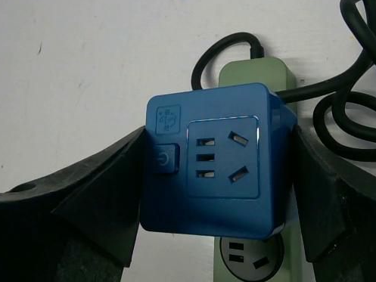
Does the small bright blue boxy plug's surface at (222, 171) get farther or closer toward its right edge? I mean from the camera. closer
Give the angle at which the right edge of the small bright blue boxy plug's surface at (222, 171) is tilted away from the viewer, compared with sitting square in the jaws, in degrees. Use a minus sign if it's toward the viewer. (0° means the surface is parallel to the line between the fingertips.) -21
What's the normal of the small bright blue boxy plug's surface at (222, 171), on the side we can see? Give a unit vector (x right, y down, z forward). [-0.50, -0.16, -0.85]
